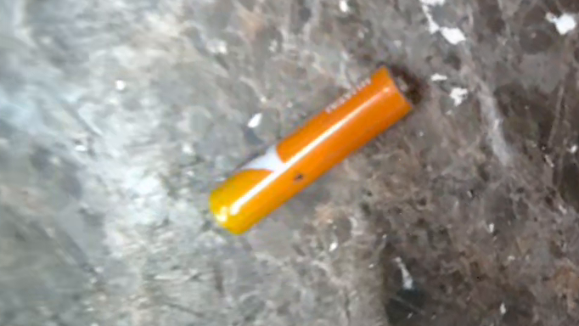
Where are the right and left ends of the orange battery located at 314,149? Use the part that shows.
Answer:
402,87 and 216,220
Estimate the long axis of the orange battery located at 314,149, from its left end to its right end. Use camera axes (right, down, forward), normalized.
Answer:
x=0.78, y=-0.55, z=-0.29
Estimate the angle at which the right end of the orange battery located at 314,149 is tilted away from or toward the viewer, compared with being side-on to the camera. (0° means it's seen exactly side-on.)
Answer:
15 degrees toward the viewer
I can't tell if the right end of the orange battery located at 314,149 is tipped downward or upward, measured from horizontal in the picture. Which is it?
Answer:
upward
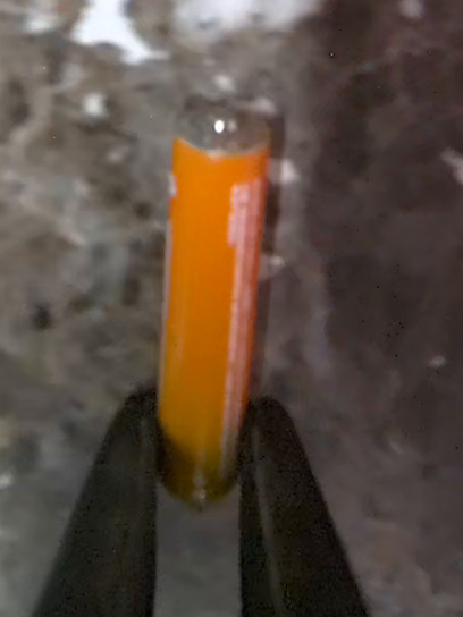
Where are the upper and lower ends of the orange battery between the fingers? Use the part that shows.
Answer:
227,105 and 194,506
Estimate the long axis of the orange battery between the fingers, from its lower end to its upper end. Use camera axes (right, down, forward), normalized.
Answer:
x=0.09, y=-0.85, z=-0.51
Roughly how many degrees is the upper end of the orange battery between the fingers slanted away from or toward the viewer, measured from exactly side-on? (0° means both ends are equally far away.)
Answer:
32 degrees toward the viewer
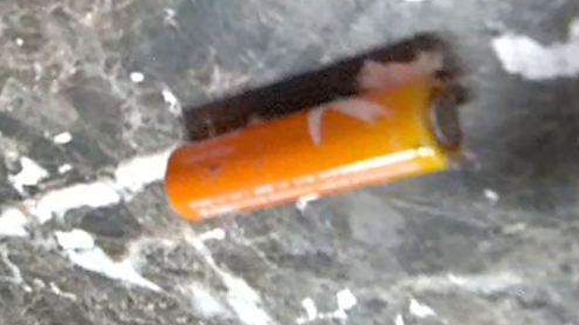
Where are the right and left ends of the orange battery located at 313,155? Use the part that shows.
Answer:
462,116 and 167,193
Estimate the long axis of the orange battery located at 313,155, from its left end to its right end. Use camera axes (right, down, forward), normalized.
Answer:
x=0.86, y=-0.21, z=-0.46
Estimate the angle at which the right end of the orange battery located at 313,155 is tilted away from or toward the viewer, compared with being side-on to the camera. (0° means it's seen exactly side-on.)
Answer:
27 degrees toward the viewer
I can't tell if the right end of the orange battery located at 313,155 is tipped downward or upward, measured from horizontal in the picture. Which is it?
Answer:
upward
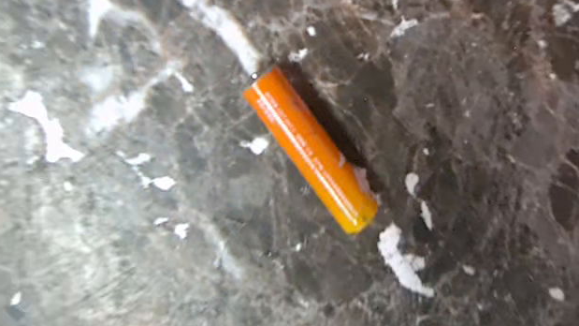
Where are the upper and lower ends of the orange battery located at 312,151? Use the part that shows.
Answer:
257,80 and 368,223
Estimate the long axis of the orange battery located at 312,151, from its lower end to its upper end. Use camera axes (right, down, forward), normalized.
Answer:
x=-0.64, y=-0.75, z=-0.18
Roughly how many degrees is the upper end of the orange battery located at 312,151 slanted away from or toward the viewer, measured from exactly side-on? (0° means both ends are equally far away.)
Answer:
11 degrees toward the viewer
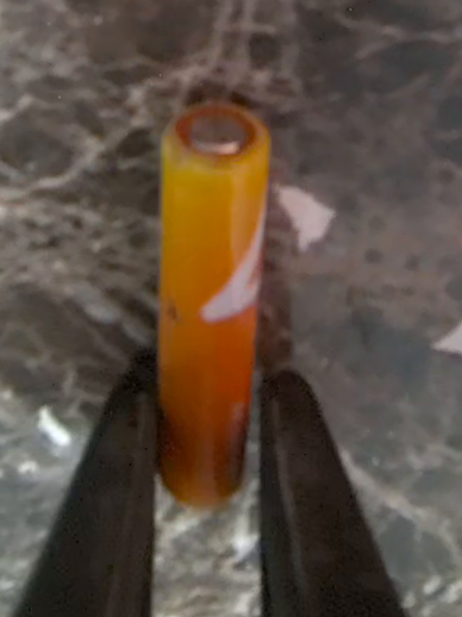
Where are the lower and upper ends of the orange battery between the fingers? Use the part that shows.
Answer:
205,506 and 219,103
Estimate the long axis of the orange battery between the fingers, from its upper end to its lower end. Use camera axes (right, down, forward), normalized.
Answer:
x=-0.04, y=0.74, z=0.67
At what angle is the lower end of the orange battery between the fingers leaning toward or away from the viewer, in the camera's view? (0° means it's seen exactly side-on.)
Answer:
43 degrees away from the viewer
